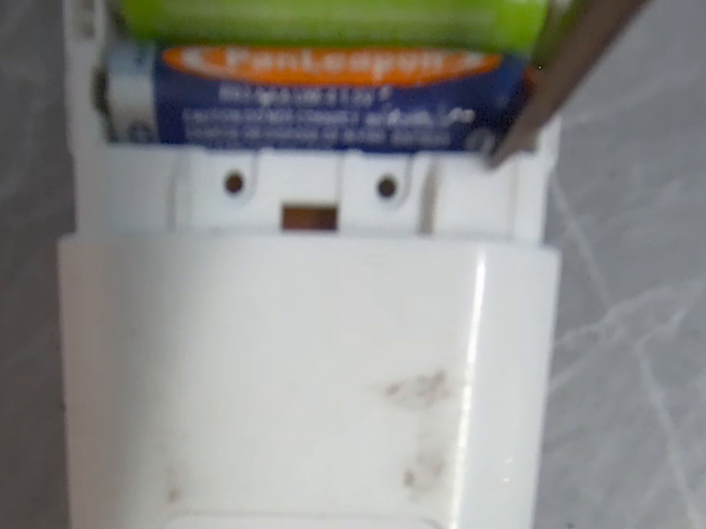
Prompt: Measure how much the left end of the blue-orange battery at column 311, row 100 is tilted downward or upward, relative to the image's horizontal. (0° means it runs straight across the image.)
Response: 2° upward

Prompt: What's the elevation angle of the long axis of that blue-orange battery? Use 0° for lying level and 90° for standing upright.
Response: 7°

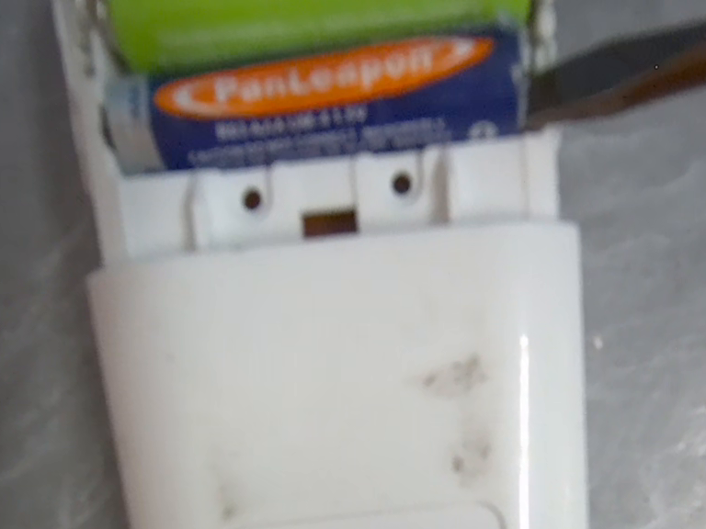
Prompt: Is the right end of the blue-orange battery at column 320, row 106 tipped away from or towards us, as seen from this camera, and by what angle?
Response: 4° towards us

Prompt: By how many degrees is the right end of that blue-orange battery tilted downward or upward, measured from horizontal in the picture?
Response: 9° upward

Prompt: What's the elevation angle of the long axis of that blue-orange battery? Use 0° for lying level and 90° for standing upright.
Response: 2°

